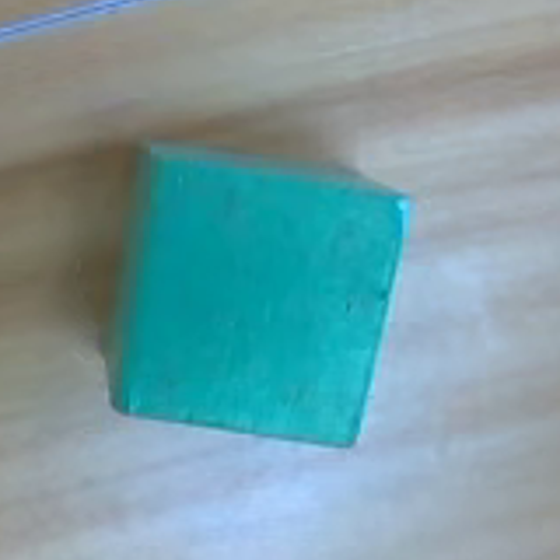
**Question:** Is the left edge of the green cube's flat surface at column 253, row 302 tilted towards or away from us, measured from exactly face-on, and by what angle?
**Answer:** Towards by 7°

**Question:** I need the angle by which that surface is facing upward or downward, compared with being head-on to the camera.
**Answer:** Down by 8°

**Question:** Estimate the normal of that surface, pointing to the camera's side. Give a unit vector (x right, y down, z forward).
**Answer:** (0.14, 0.13, -0.98)

